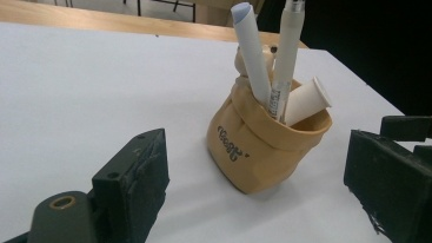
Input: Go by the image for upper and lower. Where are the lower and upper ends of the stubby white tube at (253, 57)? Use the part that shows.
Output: (265, 106) and (239, 3)
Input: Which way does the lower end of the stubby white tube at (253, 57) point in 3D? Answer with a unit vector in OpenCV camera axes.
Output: [0.32, 0.71, 0.63]
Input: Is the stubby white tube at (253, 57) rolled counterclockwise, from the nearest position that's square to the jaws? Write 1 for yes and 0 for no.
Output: 1
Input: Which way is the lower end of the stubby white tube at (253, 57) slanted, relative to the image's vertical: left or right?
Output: Right.
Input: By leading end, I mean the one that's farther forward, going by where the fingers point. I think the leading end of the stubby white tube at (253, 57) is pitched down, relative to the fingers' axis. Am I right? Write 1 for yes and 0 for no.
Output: 1
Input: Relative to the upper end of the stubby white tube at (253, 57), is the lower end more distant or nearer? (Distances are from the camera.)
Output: More distant.
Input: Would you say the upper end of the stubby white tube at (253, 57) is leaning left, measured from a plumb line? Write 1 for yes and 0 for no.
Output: 1
